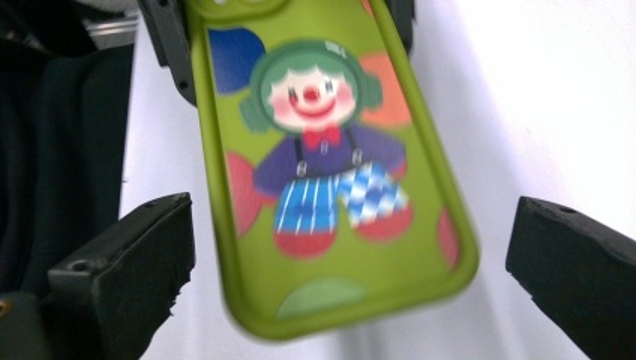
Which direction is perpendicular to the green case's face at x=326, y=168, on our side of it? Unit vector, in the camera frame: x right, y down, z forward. [-0.02, -0.29, -0.96]
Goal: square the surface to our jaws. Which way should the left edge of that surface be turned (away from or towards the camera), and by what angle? Turn it 2 degrees towards the camera
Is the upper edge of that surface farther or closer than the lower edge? Farther
